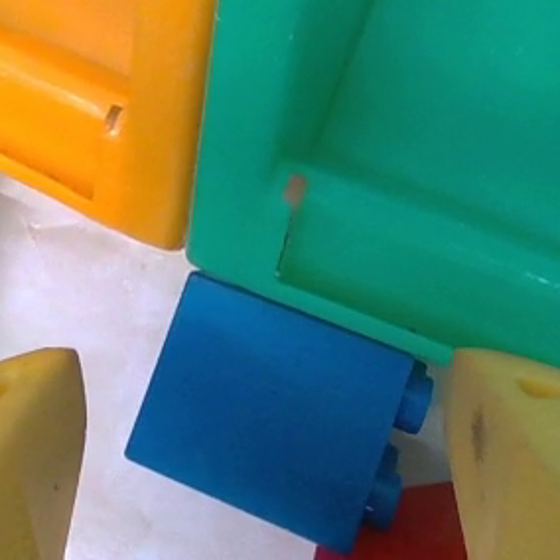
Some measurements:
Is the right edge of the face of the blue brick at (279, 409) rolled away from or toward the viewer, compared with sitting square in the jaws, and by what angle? 8° toward the viewer.
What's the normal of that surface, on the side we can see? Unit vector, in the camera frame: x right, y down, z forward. x=-0.11, y=0.05, z=-0.99
